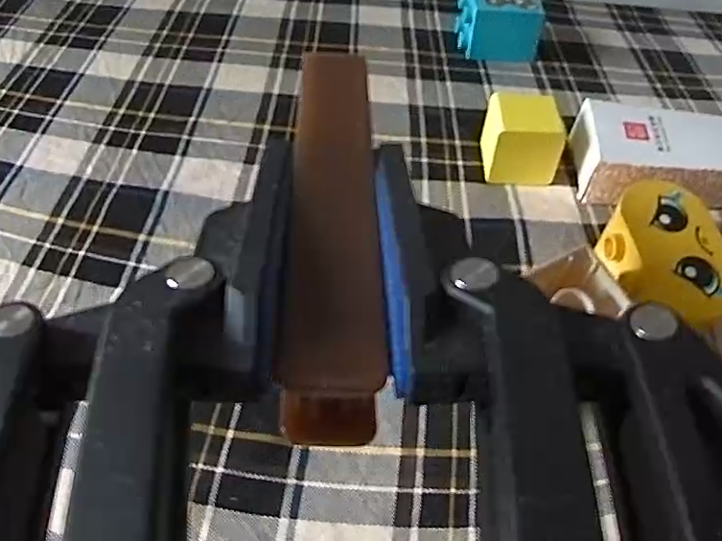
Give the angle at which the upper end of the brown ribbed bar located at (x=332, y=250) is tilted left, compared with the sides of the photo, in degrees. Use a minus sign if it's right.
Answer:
0
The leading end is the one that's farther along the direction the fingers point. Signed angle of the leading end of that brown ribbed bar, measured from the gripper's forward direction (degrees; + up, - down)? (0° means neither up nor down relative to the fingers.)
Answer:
16
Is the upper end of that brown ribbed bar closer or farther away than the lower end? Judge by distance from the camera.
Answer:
Farther away.
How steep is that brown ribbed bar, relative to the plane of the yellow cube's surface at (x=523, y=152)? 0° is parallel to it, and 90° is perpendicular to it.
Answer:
81 degrees.
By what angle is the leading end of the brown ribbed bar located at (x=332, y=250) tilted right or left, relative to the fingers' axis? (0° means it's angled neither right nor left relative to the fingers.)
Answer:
Right by 1 degree.
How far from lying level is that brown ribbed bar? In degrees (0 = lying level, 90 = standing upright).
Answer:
2 degrees.
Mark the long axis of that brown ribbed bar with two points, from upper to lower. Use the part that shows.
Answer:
(x=333, y=53) and (x=331, y=445)
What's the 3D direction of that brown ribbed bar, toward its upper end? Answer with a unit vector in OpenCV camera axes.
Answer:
(-0.03, -0.84, 0.55)
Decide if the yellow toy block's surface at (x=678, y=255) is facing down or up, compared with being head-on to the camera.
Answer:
Up.
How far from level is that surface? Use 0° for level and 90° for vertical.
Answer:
1 degree.
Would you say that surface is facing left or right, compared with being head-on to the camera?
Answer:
Right.
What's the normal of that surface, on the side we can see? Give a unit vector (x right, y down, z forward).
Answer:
(0.08, -0.57, -0.82)
